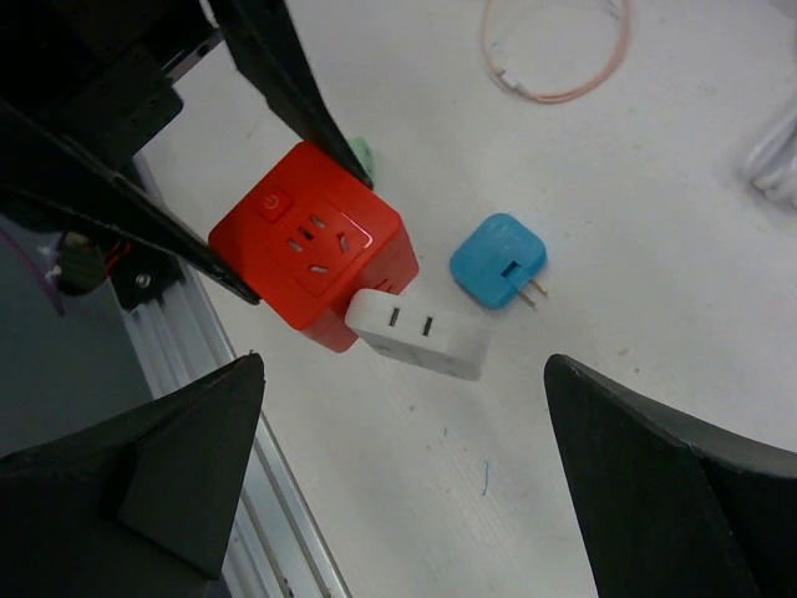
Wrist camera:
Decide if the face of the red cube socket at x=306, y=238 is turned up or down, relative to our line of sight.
up
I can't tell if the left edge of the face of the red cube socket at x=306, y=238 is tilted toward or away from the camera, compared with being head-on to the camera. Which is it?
away
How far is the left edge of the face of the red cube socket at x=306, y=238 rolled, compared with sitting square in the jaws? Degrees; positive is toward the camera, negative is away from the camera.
-7
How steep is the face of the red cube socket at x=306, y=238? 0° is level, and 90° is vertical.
9°
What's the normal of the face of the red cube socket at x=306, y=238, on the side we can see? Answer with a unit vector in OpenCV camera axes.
x=-0.15, y=-0.26, z=-0.96
